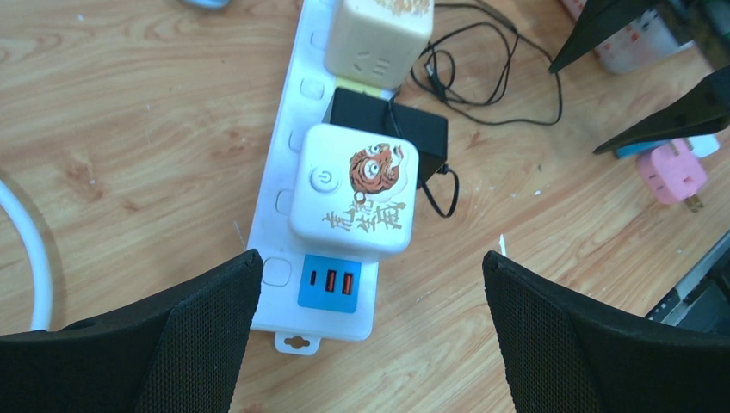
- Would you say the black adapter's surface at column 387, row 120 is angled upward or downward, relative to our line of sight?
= Up
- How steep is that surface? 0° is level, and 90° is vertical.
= 1°
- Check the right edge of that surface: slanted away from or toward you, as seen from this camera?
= Away
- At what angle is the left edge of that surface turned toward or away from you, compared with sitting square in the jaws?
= Toward by 18°
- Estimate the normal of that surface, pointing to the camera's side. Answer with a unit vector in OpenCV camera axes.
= x=0.29, y=-0.33, z=-0.90
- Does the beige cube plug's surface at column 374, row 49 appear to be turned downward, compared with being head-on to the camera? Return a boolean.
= True
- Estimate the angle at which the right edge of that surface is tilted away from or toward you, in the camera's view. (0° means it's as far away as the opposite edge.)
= Toward by 5°
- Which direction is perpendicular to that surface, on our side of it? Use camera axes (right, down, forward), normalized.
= x=-0.08, y=0.92, z=-0.39
